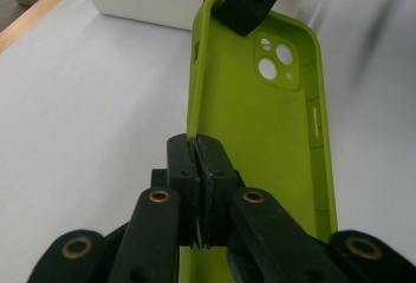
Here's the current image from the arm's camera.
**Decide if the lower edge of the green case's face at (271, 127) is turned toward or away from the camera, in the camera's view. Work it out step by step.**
Normal (right, down, forward): (0.39, -0.19, -0.90)
Result: Toward

